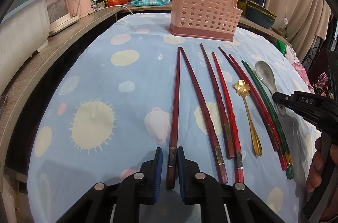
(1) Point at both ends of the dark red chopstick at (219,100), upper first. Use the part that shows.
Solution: (200,43) and (231,158)
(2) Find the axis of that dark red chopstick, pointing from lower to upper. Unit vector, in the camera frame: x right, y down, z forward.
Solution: [0.01, -0.83, 0.56]
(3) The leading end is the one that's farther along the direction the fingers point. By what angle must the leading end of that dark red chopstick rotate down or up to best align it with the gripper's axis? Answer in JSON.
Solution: {"turn": "down", "degrees": 43}
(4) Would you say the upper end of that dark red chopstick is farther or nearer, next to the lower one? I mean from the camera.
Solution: farther
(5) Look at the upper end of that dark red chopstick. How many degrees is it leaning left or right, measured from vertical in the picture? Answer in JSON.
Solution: {"direction": "left", "degrees": 15}
